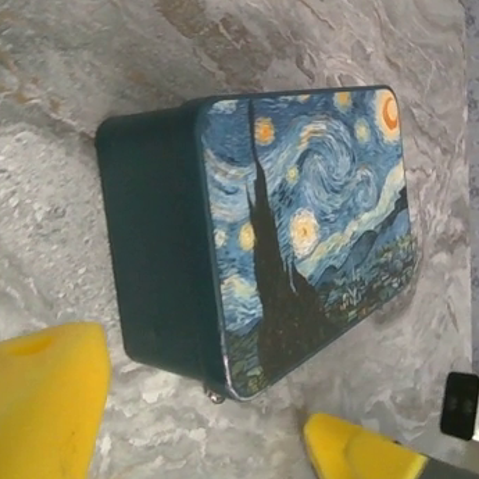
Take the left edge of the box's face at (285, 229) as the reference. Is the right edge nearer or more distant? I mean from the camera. More distant
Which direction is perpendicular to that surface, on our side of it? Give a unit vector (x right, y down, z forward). [0.72, 0.05, -0.69]
